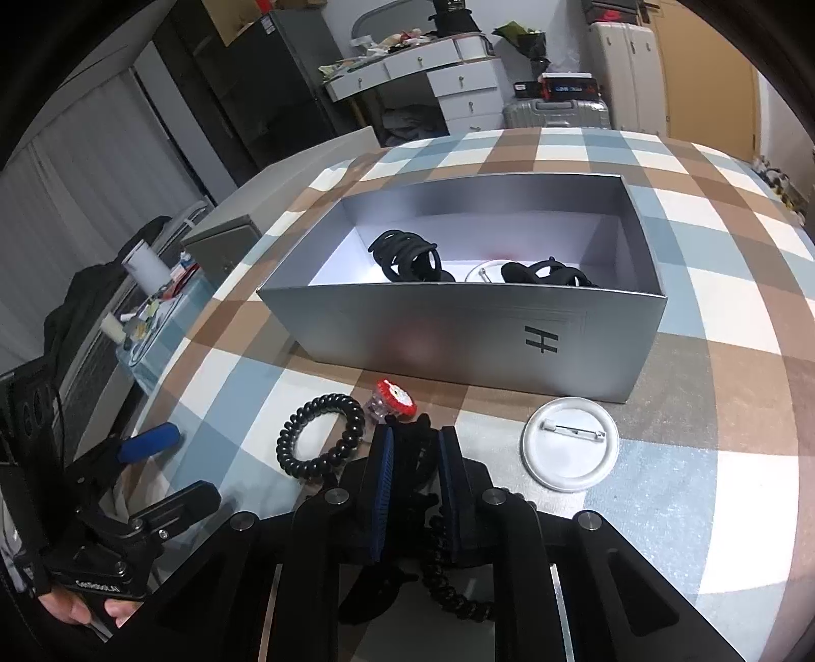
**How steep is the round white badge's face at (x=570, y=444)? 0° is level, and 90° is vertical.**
7°

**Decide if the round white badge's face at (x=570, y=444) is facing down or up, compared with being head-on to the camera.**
up

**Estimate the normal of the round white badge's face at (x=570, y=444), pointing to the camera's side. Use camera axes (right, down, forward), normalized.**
x=-0.38, y=-0.54, z=-0.75

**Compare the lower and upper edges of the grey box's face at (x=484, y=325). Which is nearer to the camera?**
upper

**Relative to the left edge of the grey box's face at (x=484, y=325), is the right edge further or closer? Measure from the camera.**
closer

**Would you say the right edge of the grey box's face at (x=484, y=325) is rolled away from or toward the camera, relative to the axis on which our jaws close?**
toward

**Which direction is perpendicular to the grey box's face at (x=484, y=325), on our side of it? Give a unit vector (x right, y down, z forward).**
x=-0.36, y=0.75, z=-0.55

